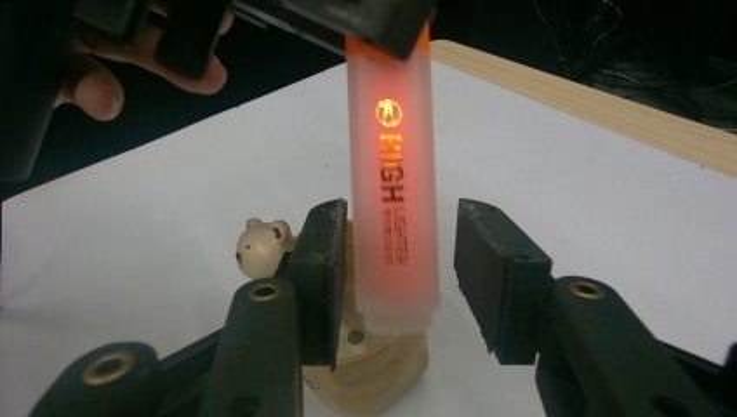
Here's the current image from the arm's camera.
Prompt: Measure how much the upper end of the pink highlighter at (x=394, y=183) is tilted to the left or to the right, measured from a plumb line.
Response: 4° to the right

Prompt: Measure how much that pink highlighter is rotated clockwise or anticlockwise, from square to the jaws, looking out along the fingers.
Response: 3° anticlockwise

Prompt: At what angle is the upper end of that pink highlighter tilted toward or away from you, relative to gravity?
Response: 38° away from me

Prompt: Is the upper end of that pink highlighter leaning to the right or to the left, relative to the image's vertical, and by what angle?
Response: 2° to the left

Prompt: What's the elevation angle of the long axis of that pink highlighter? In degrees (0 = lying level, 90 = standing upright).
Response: 51°

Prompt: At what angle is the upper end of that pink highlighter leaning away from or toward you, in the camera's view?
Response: 2° toward me

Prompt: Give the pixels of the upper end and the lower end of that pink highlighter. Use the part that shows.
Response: (x=387, y=27) and (x=399, y=333)

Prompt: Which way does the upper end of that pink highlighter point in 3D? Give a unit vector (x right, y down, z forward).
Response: x=-0.04, y=-0.99, z=-0.10

